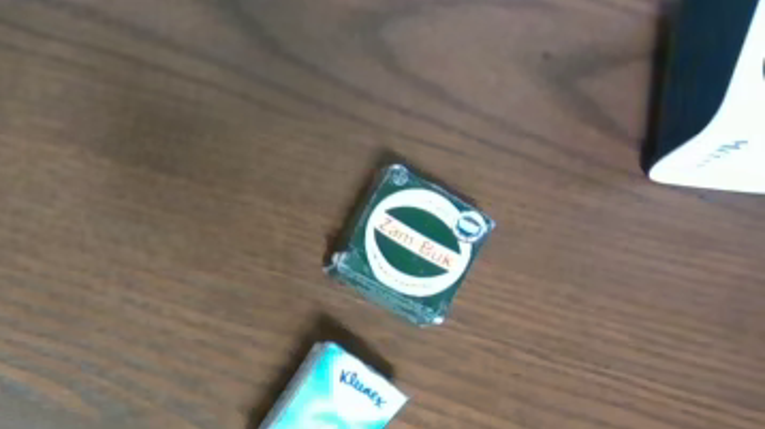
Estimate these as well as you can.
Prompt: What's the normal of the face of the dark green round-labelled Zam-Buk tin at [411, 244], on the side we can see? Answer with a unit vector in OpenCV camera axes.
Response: (0.37, -0.24, -0.90)

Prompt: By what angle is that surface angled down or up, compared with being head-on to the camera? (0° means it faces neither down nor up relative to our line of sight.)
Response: up by 13°

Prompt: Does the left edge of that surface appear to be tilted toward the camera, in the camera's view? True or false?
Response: true

